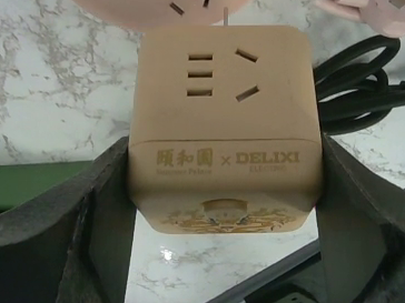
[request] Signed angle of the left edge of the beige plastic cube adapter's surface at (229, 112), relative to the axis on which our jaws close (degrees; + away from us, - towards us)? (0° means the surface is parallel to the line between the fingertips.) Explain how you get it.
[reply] Normal (right, down, forward): x=-0.07, y=-0.37, z=-0.93
Line between the fingertips: x=1.00, y=0.00, z=-0.07
Result: 0
